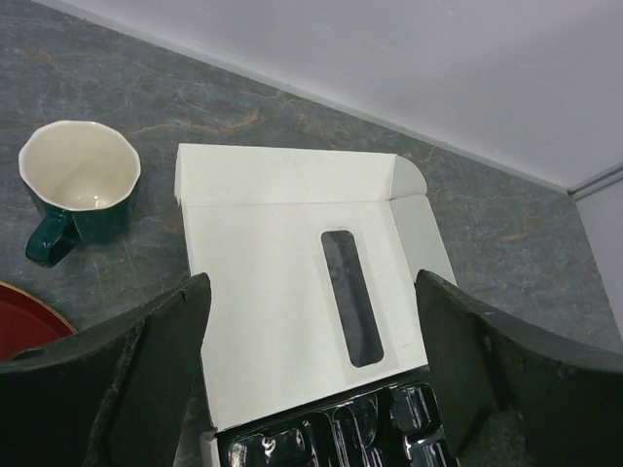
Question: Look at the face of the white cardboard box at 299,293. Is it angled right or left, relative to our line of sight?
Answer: right

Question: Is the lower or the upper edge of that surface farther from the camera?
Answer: the upper edge

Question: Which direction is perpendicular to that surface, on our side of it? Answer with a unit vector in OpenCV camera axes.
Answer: [0.44, -0.35, -0.83]

